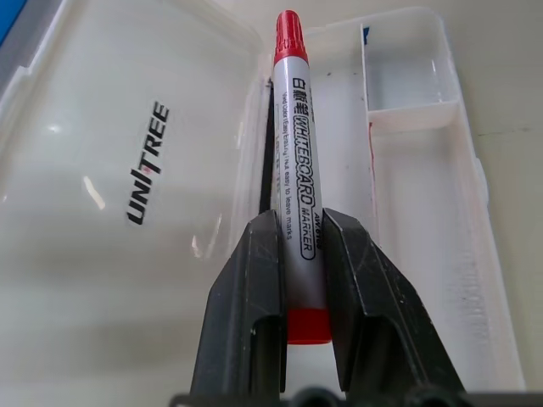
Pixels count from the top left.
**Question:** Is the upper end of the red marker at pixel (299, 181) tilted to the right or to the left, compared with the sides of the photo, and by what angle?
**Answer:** 3° left.

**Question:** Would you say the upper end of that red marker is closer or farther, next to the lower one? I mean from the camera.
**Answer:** Farther.

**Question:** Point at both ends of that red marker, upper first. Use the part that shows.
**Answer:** (289, 10) and (308, 343)

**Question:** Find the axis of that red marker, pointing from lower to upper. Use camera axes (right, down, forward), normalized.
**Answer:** [-0.02, -0.92, 0.39]

